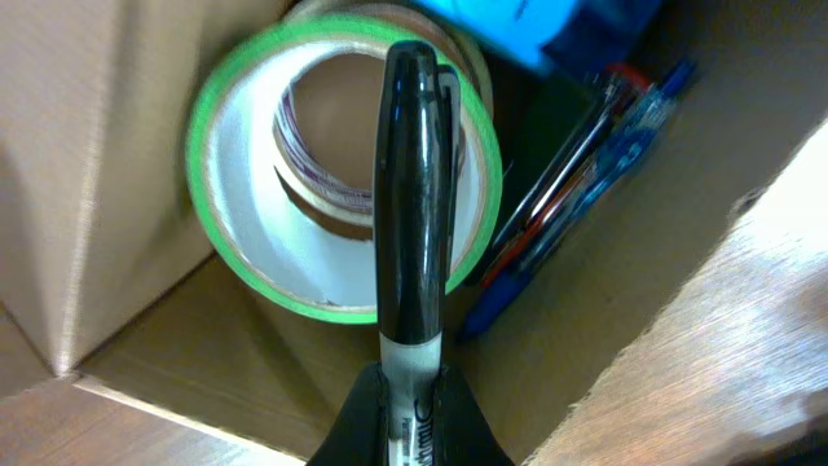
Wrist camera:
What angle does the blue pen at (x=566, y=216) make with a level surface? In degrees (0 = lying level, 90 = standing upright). 11°
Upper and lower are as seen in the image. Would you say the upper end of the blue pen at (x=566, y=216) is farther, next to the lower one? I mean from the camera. No
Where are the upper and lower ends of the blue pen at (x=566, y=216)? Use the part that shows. (x=694, y=64) and (x=460, y=342)
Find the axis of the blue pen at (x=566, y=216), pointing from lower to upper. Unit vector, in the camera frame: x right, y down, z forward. [0.42, -0.71, -0.56]
